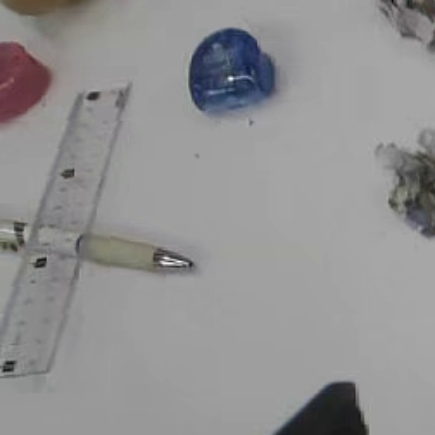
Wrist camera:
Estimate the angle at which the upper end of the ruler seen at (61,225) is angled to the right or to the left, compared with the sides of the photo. Right by 17°.
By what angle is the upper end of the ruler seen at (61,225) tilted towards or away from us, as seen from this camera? Away by 22°.
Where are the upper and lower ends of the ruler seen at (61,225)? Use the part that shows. (107,78) and (13,379)
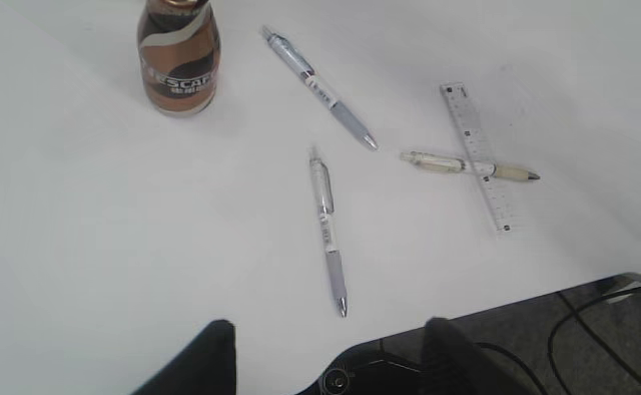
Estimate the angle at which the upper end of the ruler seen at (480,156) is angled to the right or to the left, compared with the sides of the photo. Left by 21°.
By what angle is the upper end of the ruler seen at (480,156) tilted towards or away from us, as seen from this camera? Away by 12°.
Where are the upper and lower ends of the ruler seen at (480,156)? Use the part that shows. (452,81) and (509,231)
